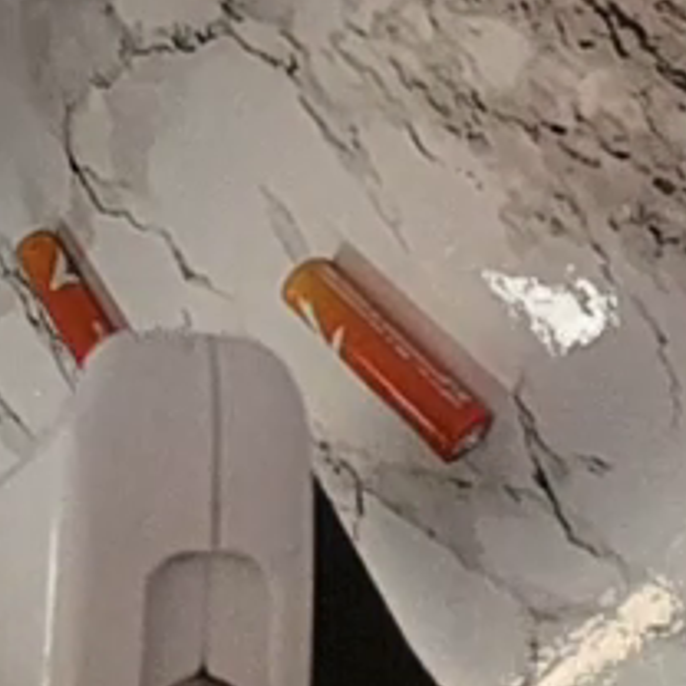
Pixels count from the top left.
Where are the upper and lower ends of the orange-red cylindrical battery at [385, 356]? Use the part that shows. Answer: [298, 268] and [472, 444]
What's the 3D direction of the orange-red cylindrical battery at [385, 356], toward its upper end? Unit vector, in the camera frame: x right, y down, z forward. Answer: x=-0.63, y=-0.67, z=0.39
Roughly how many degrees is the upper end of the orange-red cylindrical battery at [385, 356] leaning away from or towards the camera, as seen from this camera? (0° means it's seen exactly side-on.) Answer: 22 degrees away
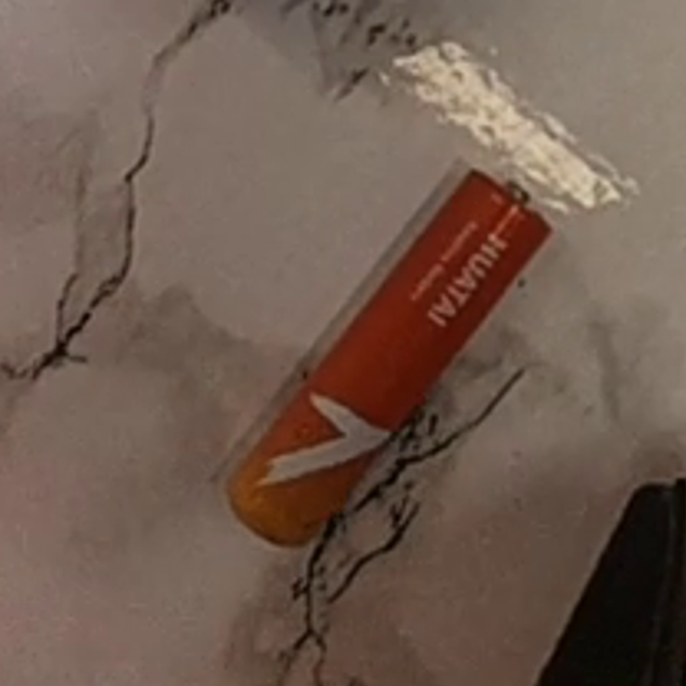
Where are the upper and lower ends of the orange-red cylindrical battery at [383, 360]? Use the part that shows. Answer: [512, 190] and [254, 531]
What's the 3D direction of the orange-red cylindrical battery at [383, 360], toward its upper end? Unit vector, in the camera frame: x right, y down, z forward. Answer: x=0.59, y=-0.78, z=-0.21
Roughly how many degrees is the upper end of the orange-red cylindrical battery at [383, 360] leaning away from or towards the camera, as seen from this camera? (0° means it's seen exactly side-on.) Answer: 12 degrees towards
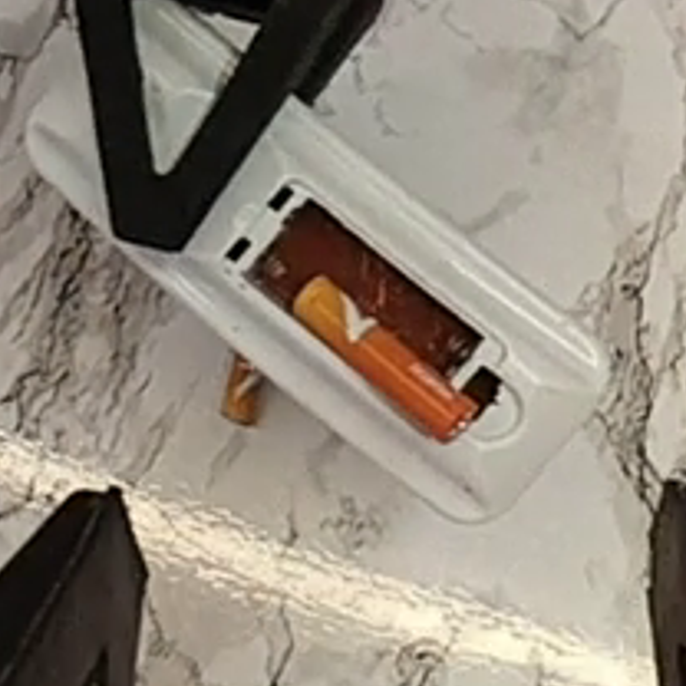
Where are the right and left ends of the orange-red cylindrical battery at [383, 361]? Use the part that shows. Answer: [463, 430] and [304, 290]
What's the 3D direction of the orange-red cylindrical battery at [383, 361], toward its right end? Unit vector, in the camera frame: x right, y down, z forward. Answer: x=0.73, y=0.67, z=-0.14
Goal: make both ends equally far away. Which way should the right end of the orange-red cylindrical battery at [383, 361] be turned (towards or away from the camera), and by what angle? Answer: Turn it 6 degrees away from the camera
